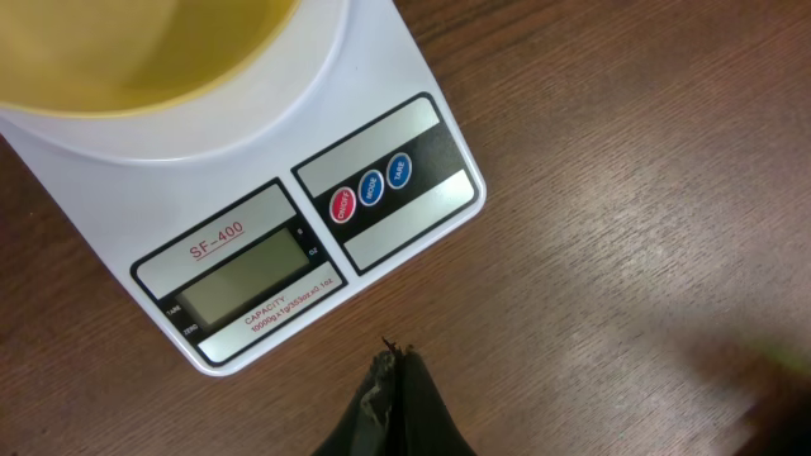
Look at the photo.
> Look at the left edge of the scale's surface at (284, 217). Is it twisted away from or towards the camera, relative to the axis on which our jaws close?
towards
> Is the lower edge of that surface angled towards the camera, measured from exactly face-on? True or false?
false
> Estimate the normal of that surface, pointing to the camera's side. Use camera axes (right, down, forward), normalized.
[0.27, 0.17, -0.95]
